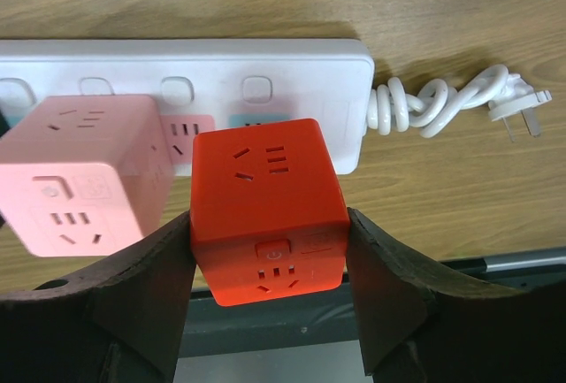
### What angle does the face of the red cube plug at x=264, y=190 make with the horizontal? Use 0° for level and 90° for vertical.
80°

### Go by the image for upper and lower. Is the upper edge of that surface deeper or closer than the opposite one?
Deeper

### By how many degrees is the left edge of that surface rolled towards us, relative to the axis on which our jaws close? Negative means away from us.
-1

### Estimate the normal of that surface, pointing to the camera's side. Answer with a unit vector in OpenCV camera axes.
[-0.04, -0.62, -0.79]

